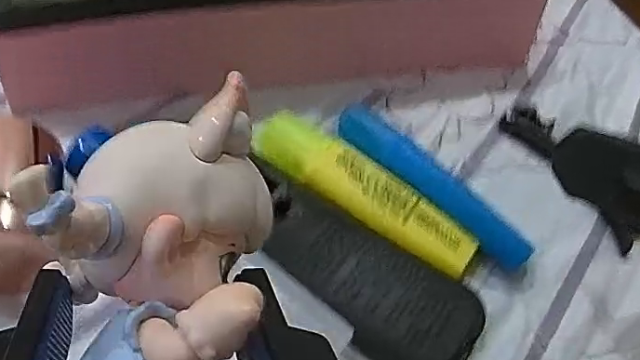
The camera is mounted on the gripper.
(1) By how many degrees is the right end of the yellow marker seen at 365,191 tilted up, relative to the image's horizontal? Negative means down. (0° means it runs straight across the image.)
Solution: -35
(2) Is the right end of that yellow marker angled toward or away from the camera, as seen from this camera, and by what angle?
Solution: Toward by 11 deg.
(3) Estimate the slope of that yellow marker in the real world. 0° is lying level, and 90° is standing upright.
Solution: 2 deg.
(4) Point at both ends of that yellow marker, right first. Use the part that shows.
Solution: 468,264 and 260,119
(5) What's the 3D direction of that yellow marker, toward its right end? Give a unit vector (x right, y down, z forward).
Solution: x=0.79, y=0.55, z=-0.26
